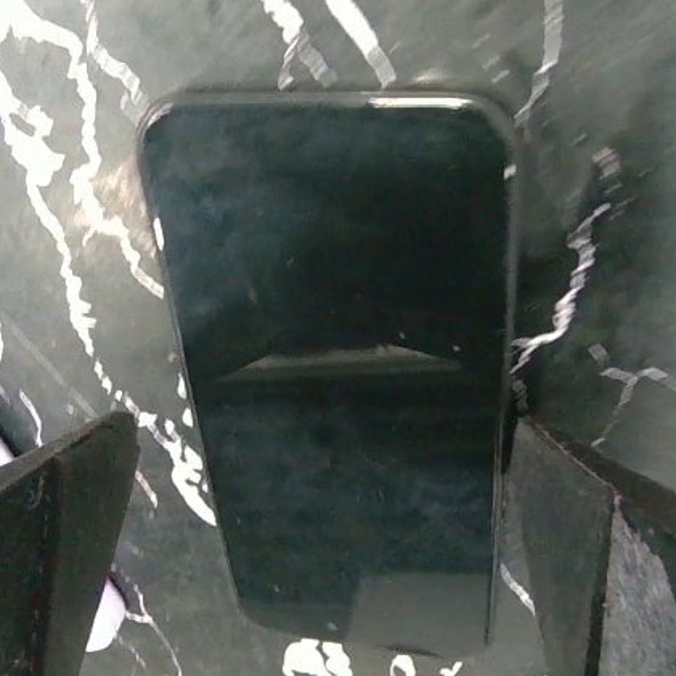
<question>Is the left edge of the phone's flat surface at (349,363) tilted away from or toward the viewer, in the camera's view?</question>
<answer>Away from the viewer.</answer>
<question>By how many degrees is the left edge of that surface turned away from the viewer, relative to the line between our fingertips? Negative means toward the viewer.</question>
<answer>13</answer>
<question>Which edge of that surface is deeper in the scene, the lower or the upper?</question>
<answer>The lower edge.</answer>
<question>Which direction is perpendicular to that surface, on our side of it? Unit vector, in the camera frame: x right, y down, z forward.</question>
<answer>(-0.23, 0.51, -0.83)</answer>
